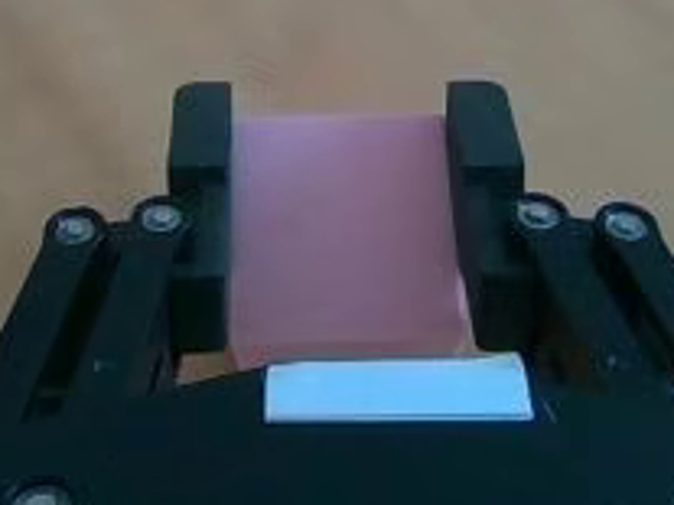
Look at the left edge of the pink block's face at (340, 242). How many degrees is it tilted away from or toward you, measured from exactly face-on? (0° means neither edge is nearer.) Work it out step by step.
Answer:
Normal (right, down, forward): [0.00, -0.42, -0.91]
Result: 0°
